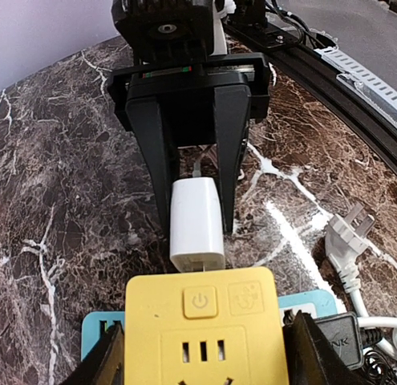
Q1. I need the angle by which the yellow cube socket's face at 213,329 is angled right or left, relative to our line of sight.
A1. 0 degrees.

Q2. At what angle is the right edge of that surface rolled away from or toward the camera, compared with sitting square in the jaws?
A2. Toward the camera by 4 degrees.

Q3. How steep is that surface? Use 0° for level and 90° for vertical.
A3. 3 degrees.

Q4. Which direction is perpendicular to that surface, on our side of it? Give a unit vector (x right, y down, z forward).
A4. x=-0.06, y=-0.58, z=-0.81

